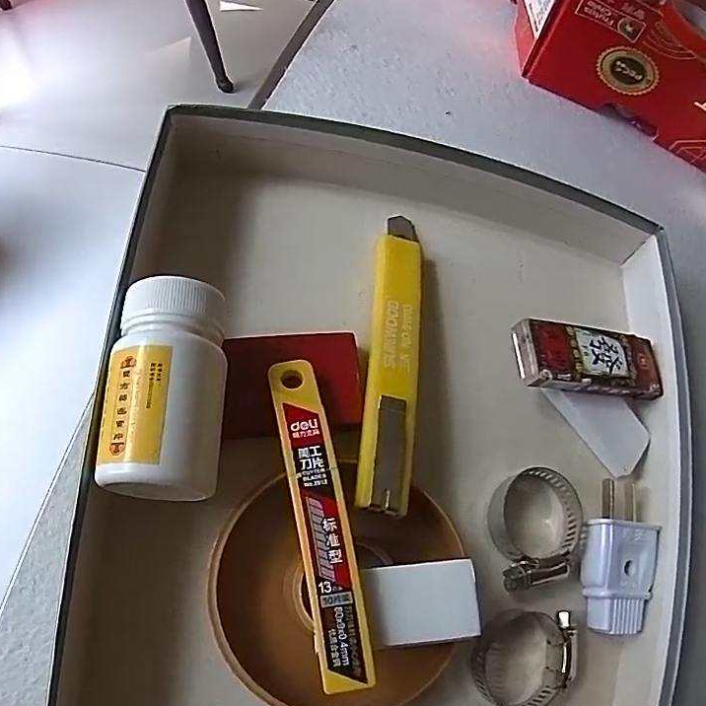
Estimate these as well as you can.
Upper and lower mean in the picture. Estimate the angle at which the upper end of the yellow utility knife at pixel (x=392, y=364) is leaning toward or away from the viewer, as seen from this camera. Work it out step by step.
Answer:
Ends: upper (x=399, y=216); lower (x=378, y=513)
Axis, lower to upper (right, down, forward): x=0.10, y=-0.82, z=0.56
Result: away by 36°
